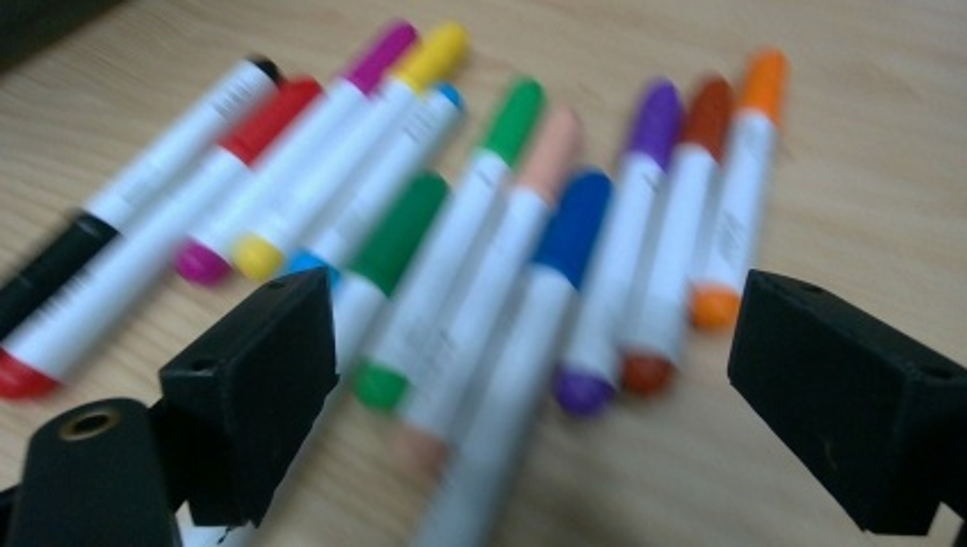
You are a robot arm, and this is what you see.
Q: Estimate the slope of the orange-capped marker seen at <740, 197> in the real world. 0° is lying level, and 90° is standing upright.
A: 0 deg.
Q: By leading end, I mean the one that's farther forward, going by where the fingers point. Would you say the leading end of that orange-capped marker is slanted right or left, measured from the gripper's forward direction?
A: Right.
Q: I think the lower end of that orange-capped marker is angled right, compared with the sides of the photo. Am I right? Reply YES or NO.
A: NO
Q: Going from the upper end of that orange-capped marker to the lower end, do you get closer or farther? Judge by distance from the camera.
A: Closer.
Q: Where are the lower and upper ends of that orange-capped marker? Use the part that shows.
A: <711, 329> and <772, 49>
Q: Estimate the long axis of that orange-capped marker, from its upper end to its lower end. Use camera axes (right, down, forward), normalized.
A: (-0.41, 0.77, -0.49)
